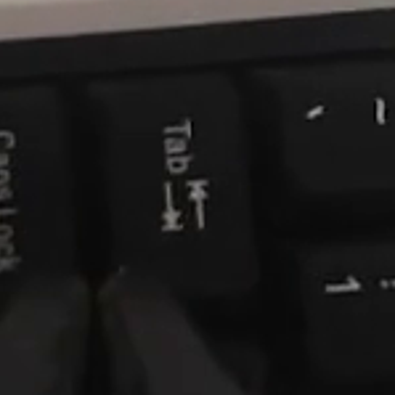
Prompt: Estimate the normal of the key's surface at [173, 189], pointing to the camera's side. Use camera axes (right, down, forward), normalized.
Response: x=0.09, y=-0.21, z=-0.97

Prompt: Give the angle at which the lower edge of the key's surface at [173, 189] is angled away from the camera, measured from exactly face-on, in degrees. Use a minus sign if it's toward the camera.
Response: -13

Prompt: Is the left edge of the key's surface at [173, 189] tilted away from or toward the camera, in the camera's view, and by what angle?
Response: toward by 4°

